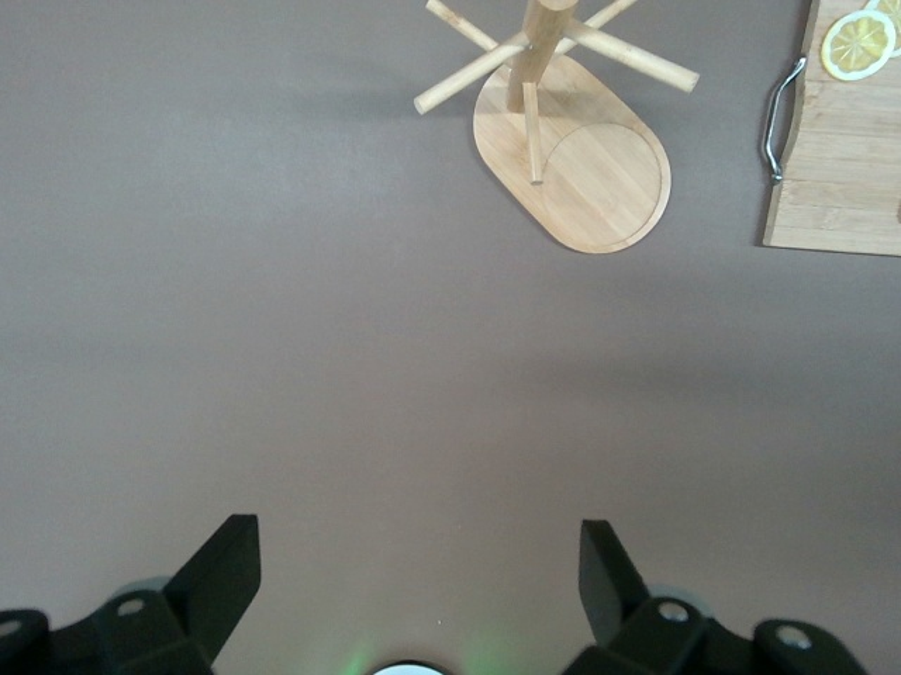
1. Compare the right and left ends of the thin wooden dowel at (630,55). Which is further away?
The left end
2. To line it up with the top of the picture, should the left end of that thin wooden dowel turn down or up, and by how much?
Turn it down by 24 degrees
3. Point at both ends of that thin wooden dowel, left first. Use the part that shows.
(566,27) and (695,84)
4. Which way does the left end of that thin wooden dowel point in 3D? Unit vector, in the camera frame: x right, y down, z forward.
(-0.80, -0.53, 0.29)
